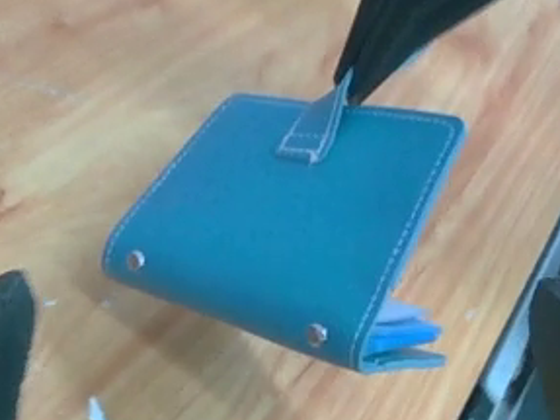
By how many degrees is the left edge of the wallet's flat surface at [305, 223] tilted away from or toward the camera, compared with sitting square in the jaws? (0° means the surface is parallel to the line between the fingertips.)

away by 23 degrees

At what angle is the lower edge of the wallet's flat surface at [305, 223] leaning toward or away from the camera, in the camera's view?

toward by 34 degrees

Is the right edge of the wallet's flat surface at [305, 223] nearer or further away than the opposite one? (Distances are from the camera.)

nearer

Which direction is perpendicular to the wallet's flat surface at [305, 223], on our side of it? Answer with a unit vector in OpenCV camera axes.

x=-0.39, y=-0.54, z=-0.75

